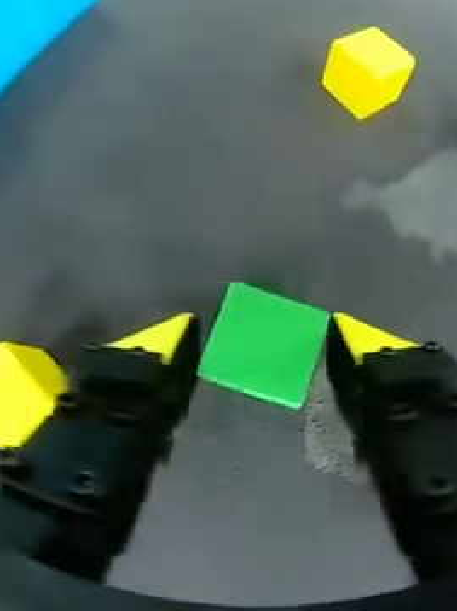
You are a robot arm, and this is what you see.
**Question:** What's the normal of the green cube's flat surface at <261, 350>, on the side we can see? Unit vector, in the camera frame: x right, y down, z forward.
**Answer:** x=-0.02, y=-0.20, z=-0.98

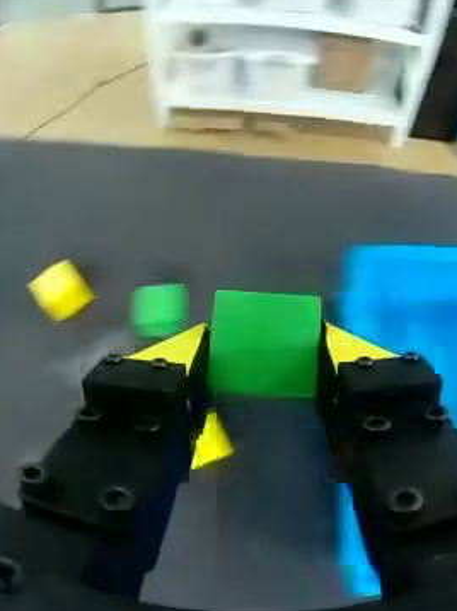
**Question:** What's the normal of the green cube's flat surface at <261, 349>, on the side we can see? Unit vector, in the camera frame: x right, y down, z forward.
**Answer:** x=-0.13, y=-0.32, z=-0.94

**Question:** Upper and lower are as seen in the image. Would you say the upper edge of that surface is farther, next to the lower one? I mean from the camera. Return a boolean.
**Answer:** True

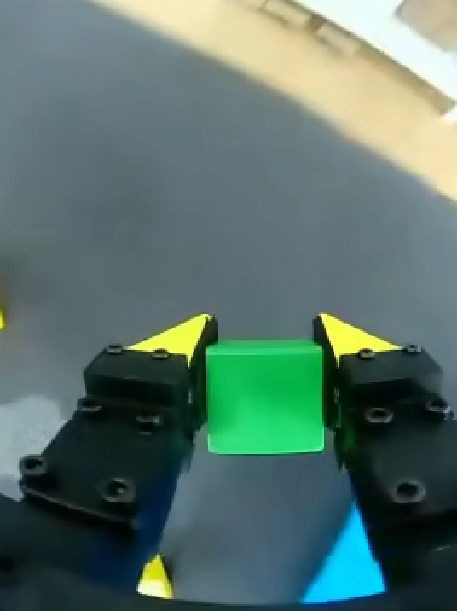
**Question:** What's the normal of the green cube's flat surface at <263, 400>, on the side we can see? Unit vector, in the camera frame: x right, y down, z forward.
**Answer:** x=-0.04, y=-0.01, z=-1.00

